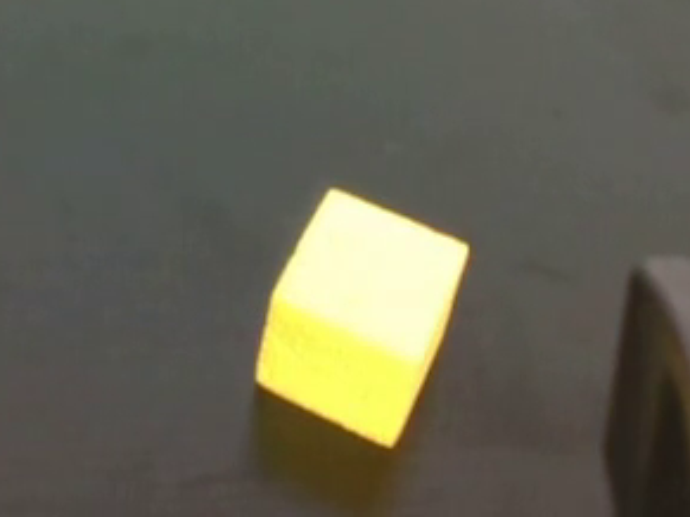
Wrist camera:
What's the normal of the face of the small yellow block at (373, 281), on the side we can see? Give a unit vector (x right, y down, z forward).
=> x=0.18, y=-0.58, z=-0.79
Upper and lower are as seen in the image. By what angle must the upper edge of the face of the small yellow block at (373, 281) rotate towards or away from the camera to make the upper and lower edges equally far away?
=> turn it 36 deg towards the camera
